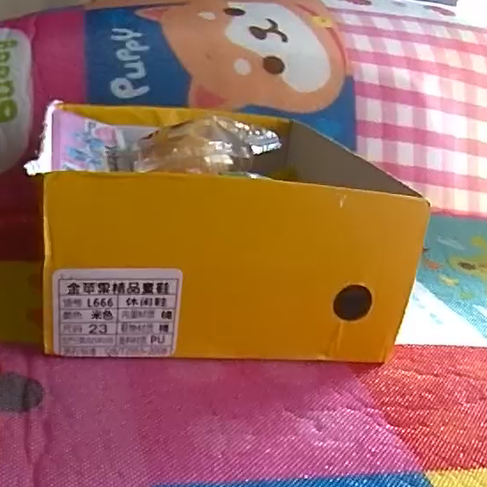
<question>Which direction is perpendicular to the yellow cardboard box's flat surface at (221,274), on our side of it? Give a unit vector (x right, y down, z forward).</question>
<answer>x=0.25, y=0.35, z=-0.90</answer>
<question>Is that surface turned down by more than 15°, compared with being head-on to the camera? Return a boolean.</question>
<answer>True</answer>
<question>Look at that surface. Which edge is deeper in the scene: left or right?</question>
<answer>The right edge</answer>
